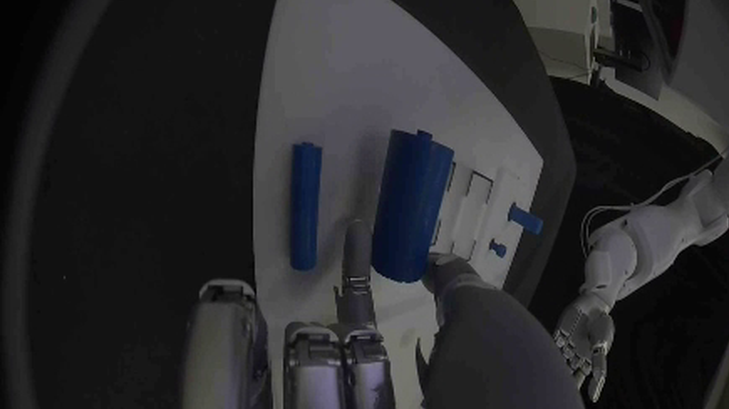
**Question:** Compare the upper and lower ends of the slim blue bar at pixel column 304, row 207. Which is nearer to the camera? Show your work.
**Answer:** Ends: upper column 309, row 143; lower column 303, row 270
Axis, lower to upper (right, down, forward): [0.15, -0.97, -0.21]
Result: the upper end

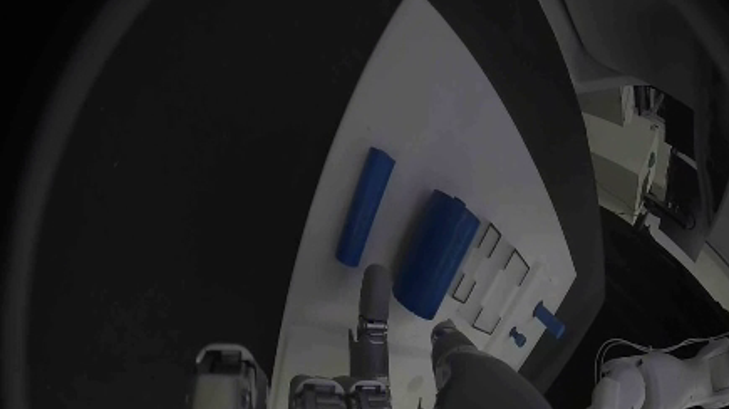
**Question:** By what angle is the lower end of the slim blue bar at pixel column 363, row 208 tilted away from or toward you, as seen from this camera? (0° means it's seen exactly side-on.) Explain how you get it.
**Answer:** Ends: lower column 345, row 264; upper column 384, row 152
Axis, upper to lower (right, down, forward): [-0.38, 0.92, 0.08]
Result: away from me by 6 deg

